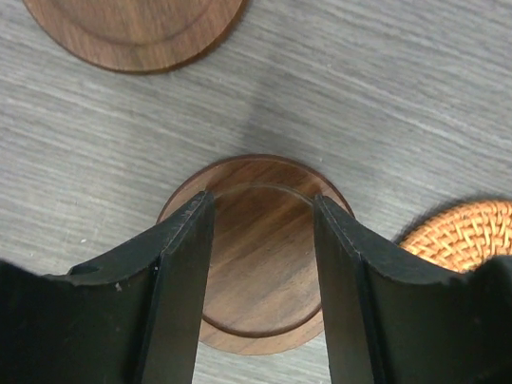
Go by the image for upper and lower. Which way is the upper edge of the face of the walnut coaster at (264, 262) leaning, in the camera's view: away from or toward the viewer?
Toward.
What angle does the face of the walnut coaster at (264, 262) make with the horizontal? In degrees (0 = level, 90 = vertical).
1°.
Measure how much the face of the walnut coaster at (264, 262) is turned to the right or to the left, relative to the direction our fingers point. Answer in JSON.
{"direction": "right", "degrees": 3}
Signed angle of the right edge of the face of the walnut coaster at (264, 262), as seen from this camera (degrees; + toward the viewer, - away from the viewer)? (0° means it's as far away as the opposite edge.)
-2
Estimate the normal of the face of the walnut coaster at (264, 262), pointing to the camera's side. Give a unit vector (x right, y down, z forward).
(0.01, 0.25, -0.97)
